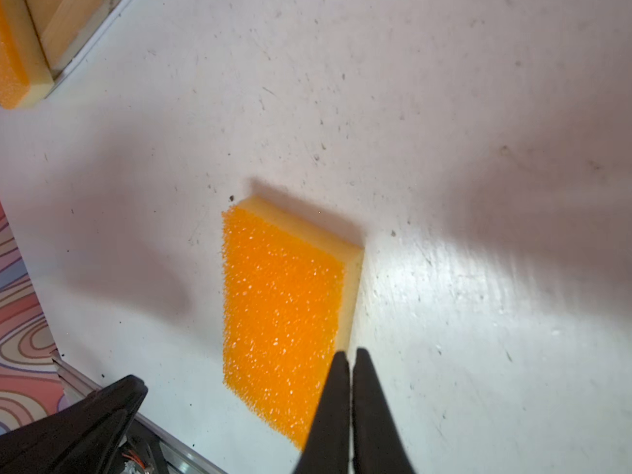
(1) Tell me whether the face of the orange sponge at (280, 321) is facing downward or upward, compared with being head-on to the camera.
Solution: Down.
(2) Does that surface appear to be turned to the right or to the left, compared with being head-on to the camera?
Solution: Left.
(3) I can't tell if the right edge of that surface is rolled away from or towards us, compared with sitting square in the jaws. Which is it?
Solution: Towards.
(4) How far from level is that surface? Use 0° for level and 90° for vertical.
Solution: 3 deg.
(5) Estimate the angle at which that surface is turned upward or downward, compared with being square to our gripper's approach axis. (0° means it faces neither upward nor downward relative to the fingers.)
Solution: 12 deg up.
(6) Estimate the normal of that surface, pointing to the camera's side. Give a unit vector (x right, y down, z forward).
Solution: (-0.59, 0.35, -0.73)
